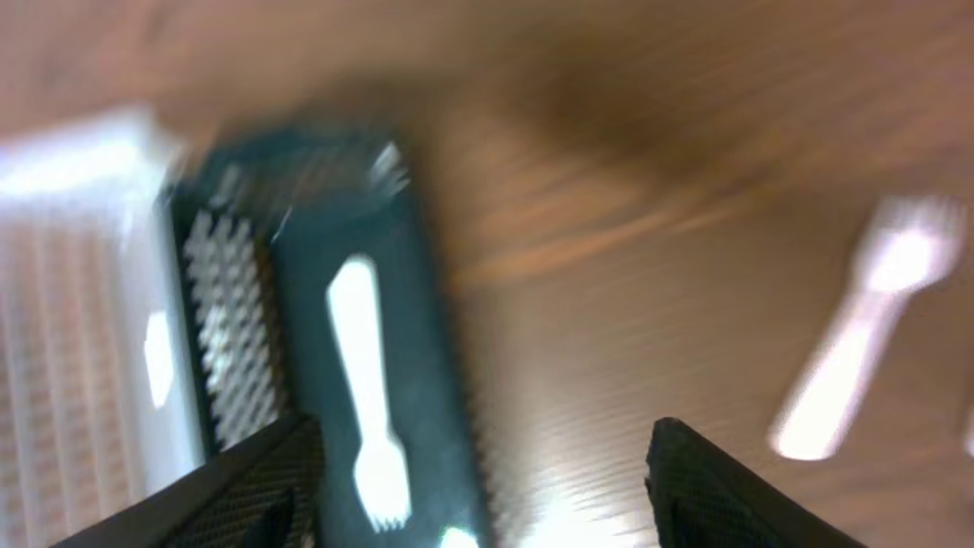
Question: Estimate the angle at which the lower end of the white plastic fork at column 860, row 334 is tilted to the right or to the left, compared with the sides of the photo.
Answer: 28° left

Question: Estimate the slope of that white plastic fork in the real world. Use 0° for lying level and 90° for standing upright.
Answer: 0°

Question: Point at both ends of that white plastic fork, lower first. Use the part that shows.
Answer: column 793, row 461 and column 933, row 195

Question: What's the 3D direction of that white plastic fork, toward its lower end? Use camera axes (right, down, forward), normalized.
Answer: (-0.46, 0.89, 0.01)

